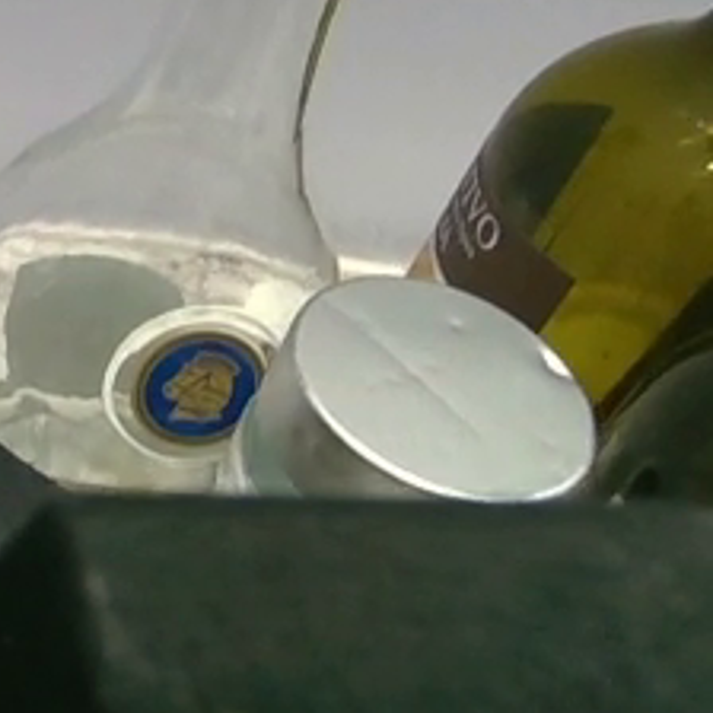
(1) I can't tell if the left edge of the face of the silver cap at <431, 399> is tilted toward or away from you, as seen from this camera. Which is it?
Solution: toward me
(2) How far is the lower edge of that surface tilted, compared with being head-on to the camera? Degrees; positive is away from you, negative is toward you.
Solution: -40
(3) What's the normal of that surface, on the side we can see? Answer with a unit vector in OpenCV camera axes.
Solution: (0.29, -0.62, -0.73)
